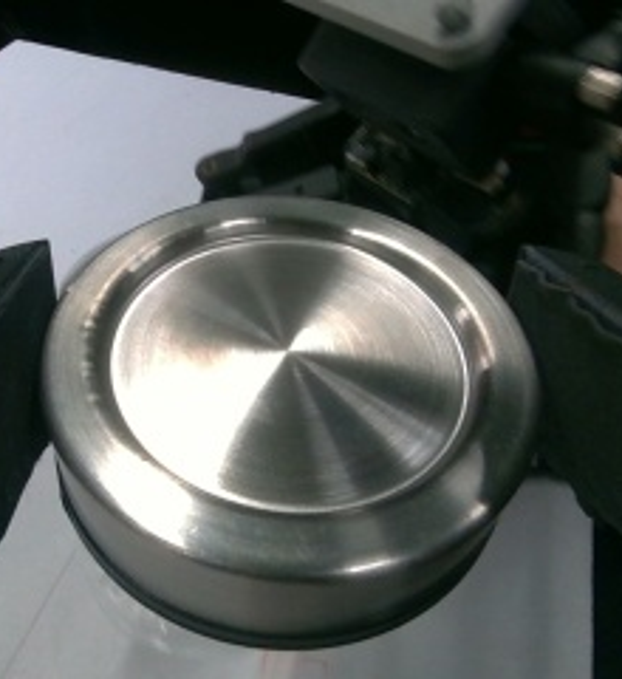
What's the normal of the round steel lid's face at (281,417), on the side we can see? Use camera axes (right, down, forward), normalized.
[0.10, -0.63, -0.77]
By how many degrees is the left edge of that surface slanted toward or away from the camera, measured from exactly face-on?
Toward the camera by 5 degrees
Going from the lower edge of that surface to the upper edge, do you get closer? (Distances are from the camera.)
Nope
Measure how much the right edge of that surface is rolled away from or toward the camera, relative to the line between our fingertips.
Away from the camera by 1 degree
